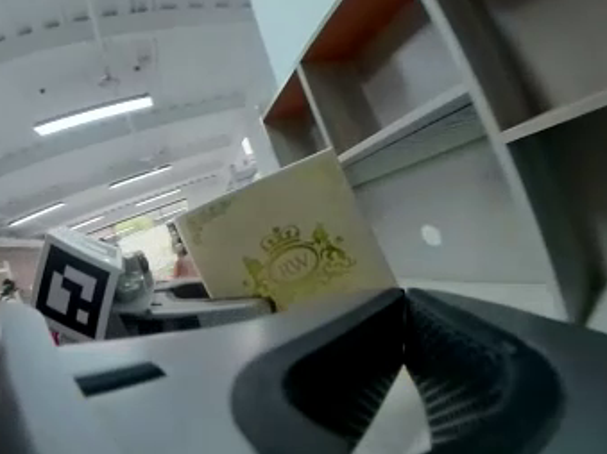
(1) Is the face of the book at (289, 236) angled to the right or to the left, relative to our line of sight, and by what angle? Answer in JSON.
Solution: {"direction": "left", "degrees": 8}
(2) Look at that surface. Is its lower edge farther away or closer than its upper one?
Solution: farther away
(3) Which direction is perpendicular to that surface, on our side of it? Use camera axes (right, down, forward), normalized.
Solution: x=-0.09, y=0.21, z=-0.97
